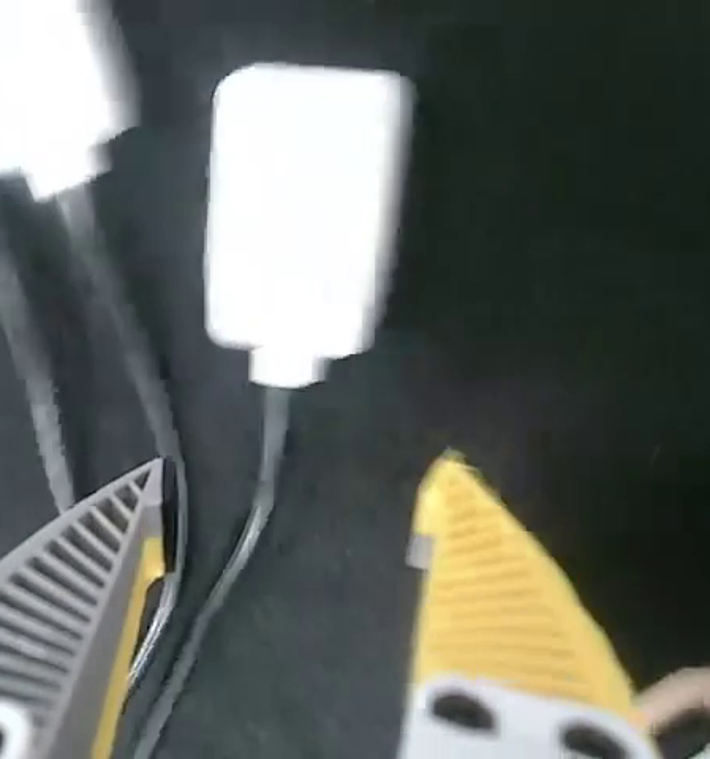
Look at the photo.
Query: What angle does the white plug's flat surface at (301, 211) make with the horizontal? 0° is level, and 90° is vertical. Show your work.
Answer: Normal (right, down, forward): (-0.02, 0.26, -0.97)
Up: (-0.06, 0.20, -0.98)
Result: 4 deg
